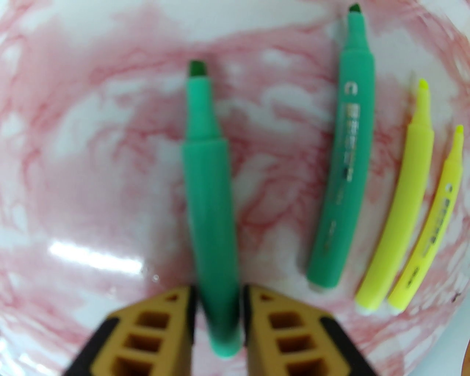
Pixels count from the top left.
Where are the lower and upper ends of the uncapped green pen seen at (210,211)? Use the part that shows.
(228,357) and (196,60)
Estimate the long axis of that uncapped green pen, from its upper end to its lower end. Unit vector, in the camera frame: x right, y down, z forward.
[0.08, 0.98, 0.18]
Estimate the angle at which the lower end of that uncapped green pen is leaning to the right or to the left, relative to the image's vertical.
To the right by 6 deg
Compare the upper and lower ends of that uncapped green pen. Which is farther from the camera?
The lower end
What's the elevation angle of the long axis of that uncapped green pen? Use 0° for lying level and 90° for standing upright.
4 deg
